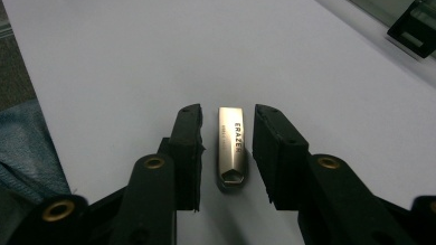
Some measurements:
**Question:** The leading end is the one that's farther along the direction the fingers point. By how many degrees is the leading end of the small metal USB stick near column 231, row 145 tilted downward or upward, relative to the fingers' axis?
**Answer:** 42 degrees up.

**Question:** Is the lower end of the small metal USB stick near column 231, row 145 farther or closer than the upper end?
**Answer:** Closer.

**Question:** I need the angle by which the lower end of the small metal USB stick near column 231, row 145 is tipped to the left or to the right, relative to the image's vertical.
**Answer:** 0 degrees.

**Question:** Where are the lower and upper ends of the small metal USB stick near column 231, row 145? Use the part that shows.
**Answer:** column 231, row 185 and column 230, row 107

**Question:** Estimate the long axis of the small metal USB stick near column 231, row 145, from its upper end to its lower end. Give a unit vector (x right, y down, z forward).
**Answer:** x=-0.02, y=0.89, z=-0.46

